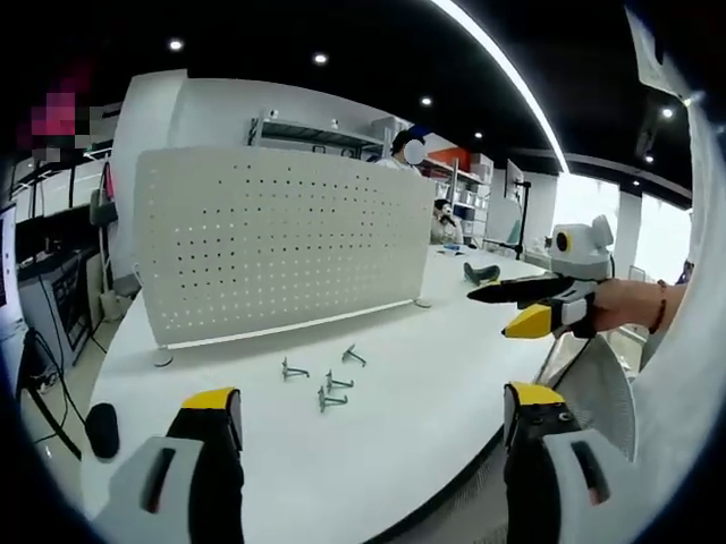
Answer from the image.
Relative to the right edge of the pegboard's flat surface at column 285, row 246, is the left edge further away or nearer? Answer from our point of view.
Nearer.

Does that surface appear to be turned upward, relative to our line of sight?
No.

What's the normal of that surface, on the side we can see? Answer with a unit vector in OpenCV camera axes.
x=0.57, y=0.28, z=-0.77

